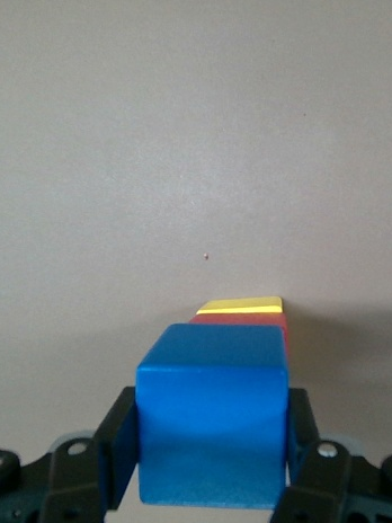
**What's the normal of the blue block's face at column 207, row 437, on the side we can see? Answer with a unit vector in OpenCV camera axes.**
(-0.15, 0.11, -0.98)

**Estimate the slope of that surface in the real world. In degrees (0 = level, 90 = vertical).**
5°

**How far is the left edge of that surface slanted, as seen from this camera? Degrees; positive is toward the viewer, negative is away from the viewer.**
-8

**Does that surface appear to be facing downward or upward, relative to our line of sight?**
down

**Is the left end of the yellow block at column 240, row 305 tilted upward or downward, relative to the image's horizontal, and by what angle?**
down by 2°

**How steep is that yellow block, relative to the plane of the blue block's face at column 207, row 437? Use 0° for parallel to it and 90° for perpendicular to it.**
8°

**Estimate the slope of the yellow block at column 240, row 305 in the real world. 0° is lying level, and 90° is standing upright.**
9°

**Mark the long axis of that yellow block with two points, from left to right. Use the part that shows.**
column 197, row 307 and column 282, row 304

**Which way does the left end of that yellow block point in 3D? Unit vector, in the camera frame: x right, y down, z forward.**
(-1.00, 0.02, 0.03)

